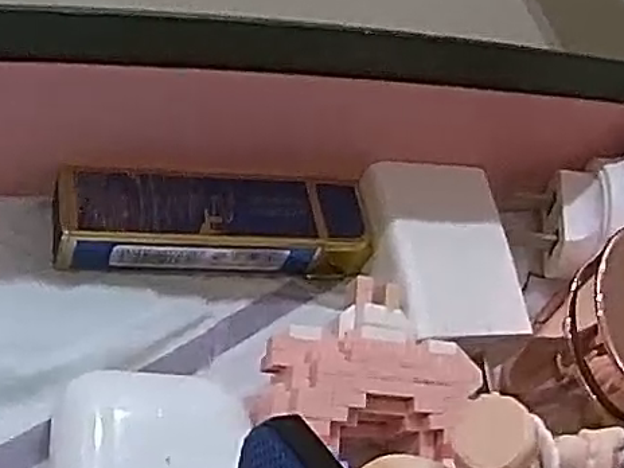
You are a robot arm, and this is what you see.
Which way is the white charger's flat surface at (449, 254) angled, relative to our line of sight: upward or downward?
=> Up.
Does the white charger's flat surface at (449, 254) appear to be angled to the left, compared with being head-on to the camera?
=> No.
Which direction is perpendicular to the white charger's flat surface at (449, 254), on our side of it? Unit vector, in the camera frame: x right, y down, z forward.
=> [0.36, -0.53, -0.76]
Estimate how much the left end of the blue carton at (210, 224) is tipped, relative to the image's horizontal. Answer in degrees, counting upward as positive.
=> 1
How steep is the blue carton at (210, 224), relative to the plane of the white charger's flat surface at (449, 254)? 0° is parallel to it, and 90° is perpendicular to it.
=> 1°.
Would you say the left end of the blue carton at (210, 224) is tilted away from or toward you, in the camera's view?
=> Toward.
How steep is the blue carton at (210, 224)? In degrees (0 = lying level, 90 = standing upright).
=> 0°.
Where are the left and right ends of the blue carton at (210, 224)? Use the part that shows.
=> (51, 221) and (368, 227)
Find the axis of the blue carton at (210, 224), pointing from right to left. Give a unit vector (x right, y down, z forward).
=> [-0.92, -0.01, -0.40]
